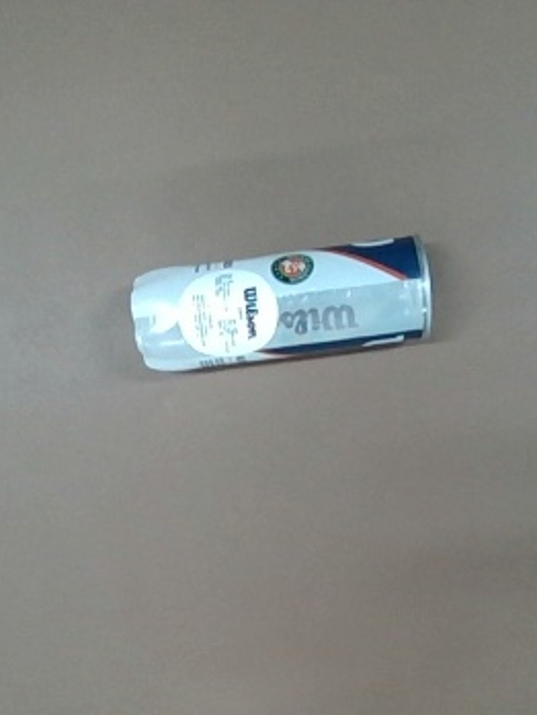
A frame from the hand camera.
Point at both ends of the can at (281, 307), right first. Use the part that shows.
(430, 280) and (134, 335)
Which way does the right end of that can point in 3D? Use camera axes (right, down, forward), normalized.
[0.98, -0.18, -0.02]
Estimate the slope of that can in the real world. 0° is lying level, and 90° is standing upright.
0 deg
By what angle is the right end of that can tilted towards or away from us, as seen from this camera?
0 deg
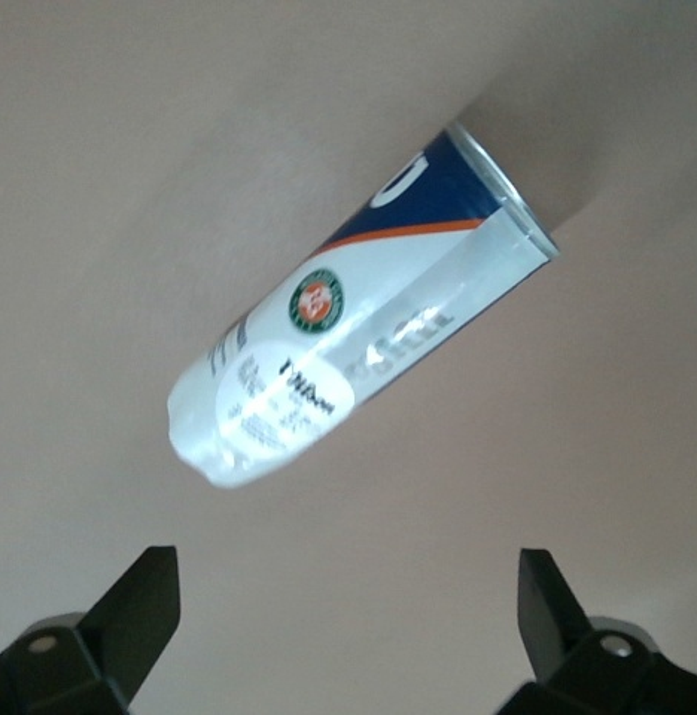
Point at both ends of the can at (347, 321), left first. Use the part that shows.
(184, 461) and (510, 181)
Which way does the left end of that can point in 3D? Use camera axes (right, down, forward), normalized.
[-0.71, 0.59, 0.38]
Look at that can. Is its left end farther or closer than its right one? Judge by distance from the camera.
farther
